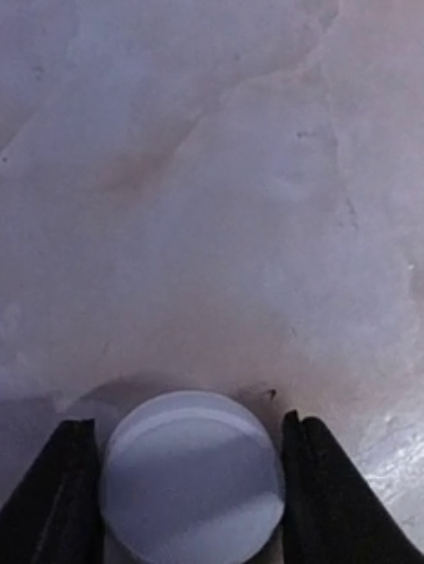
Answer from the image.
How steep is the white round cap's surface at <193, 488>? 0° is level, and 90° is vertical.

3 degrees

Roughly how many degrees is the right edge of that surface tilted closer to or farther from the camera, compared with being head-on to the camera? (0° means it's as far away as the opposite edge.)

0 degrees

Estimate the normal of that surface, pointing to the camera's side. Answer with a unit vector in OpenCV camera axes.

[0.03, -0.02, -1.00]

